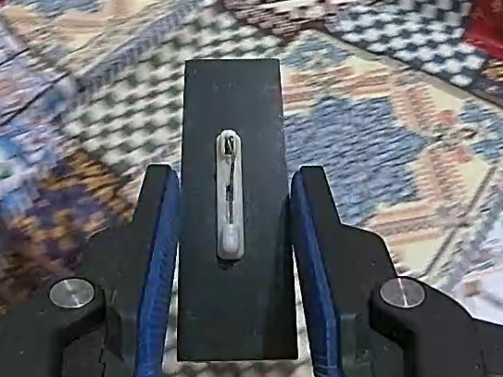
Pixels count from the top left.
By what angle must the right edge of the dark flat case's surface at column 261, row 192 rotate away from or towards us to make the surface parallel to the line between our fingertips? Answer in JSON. {"turn": "away", "degrees": 1}
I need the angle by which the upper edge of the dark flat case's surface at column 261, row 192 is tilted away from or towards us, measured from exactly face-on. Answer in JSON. {"direction": "away", "degrees": 22}
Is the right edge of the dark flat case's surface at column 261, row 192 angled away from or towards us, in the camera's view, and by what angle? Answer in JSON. {"direction": "away", "degrees": 3}
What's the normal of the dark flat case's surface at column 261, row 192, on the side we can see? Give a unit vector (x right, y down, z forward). (0.03, -0.38, -0.92)
